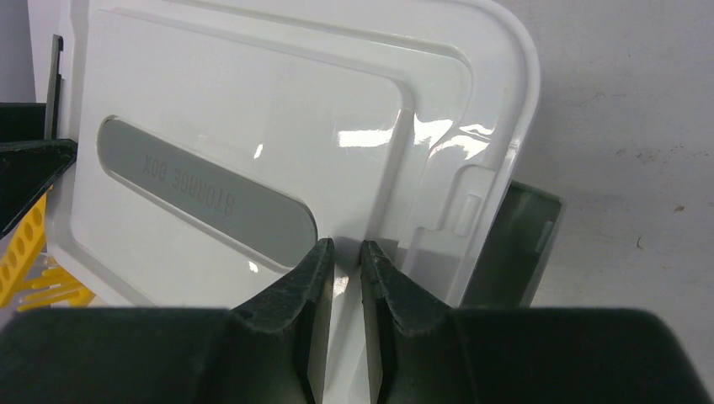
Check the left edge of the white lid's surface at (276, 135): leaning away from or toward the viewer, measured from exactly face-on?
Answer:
away from the viewer
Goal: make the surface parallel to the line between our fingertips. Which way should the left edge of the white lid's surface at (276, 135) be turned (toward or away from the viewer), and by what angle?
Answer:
turn it 28° toward the viewer
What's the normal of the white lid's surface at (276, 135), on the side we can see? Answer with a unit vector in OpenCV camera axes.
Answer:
x=-0.46, y=0.07, z=-0.89
